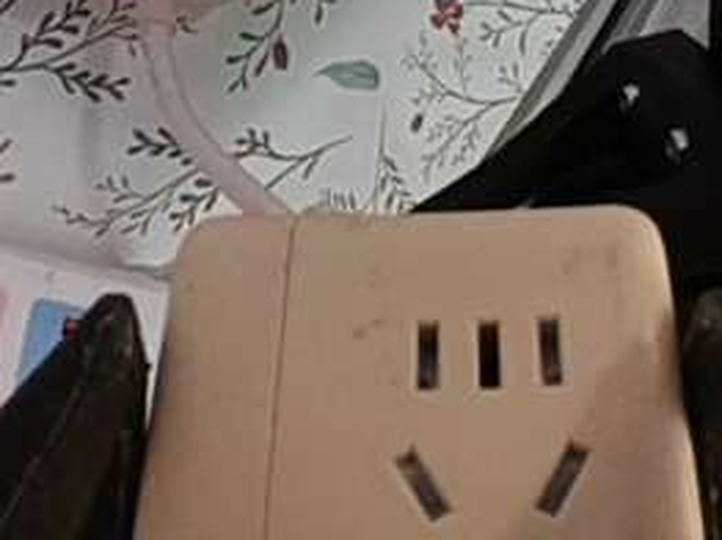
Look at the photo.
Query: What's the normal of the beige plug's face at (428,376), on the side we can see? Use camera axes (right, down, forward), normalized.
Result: (-0.05, -0.24, -0.97)
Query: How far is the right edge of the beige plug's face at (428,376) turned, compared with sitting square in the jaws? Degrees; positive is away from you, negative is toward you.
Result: 0
